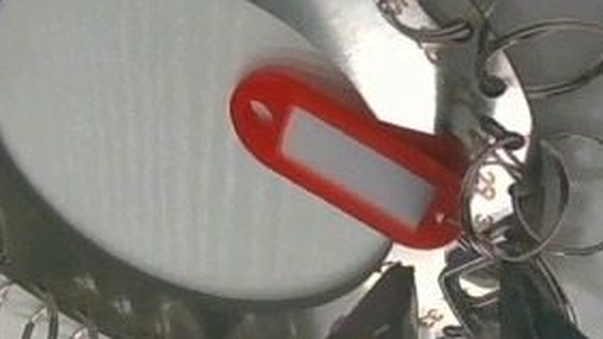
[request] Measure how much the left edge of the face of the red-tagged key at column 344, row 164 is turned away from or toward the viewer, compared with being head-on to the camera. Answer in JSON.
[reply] {"direction": "away", "degrees": 20}
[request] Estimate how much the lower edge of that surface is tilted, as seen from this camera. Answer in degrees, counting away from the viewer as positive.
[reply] 33
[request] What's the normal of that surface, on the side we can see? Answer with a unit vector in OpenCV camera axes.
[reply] x=-0.34, y=0.52, z=-0.78
